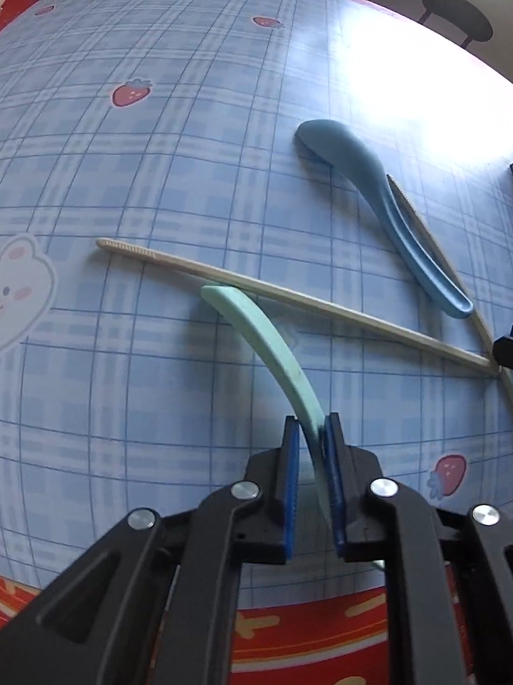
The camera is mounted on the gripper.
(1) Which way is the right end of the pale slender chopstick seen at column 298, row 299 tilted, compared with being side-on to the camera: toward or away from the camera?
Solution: Away from the camera
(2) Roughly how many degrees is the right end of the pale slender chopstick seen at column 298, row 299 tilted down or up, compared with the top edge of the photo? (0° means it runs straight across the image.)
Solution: 18 degrees down
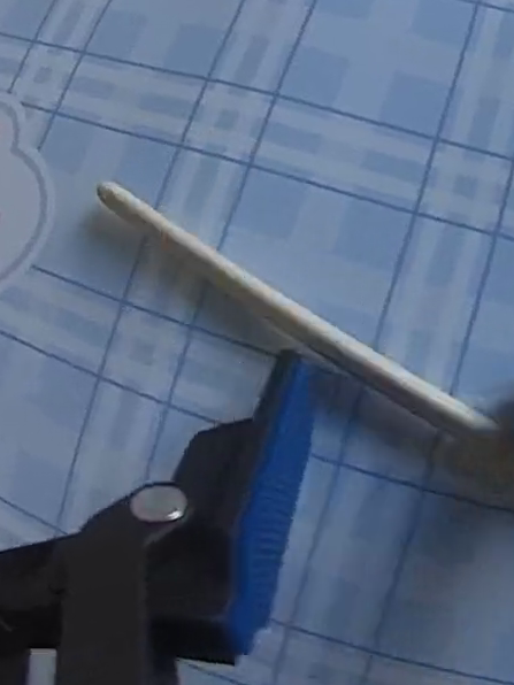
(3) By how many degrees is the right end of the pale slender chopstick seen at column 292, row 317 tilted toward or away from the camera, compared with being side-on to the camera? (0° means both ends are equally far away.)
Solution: 14 degrees toward the camera
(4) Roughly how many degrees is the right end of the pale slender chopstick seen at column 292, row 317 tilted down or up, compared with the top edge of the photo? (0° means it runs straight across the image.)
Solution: 33 degrees down
